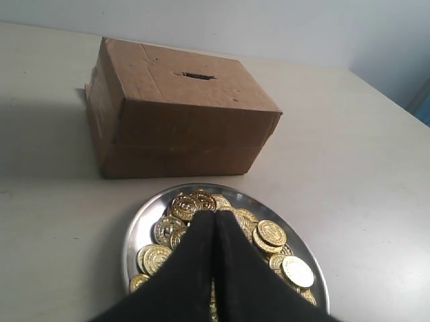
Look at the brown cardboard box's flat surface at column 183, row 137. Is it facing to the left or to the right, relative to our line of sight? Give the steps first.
Normal (right, down, forward): (0.39, 0.68, -0.62)
Result: Right
